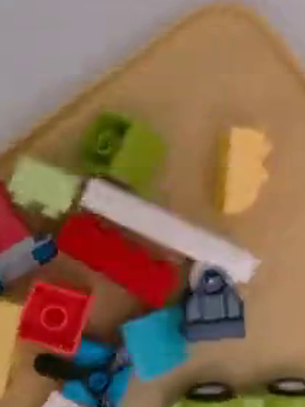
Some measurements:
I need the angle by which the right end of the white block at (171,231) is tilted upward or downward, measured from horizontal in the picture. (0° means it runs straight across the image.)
26° down
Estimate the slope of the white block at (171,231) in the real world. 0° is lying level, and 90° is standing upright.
2°
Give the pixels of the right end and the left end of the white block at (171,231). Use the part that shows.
(255,272) and (84,189)
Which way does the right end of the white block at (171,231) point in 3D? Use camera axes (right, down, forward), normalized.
x=0.90, y=0.44, z=-0.04
